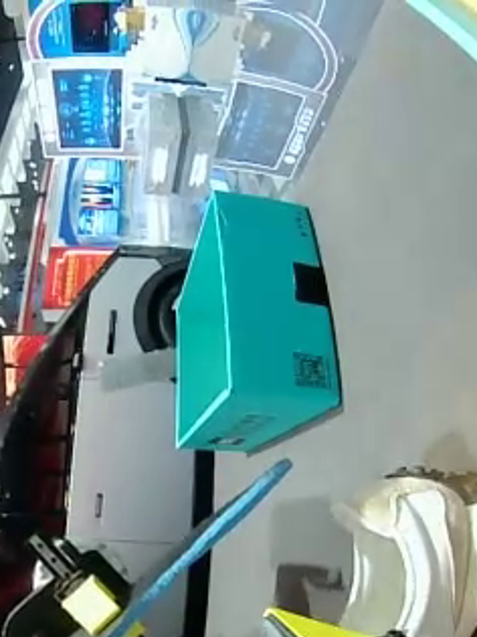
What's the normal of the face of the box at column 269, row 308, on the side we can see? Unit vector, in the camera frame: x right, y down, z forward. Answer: (0.30, -0.45, -0.84)
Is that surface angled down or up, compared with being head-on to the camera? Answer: up
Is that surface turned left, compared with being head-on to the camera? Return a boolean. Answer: false
